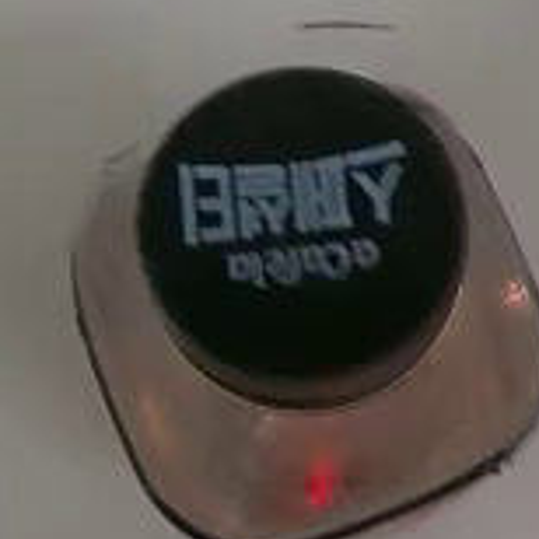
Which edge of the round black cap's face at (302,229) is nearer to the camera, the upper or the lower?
The lower edge.

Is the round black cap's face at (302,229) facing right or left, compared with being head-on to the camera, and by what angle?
Left by 1 degree.

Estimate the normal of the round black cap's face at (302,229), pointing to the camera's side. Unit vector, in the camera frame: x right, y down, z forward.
x=-0.03, y=-0.25, z=-0.97

